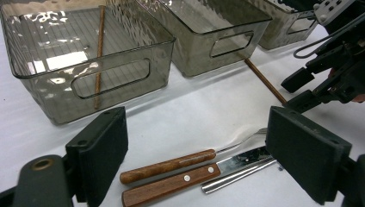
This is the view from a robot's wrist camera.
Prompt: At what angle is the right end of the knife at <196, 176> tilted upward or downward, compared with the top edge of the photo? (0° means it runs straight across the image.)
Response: Upward by 19 degrees.

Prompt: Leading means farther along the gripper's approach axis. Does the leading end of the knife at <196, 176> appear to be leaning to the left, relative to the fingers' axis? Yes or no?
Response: No.

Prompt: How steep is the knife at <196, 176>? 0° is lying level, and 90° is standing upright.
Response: 3 degrees.

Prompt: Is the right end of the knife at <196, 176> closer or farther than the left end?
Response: Farther.

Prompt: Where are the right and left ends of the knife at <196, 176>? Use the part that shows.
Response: <268, 151> and <122, 201>

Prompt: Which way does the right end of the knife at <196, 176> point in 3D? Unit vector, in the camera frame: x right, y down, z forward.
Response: x=0.91, y=-0.16, z=0.38

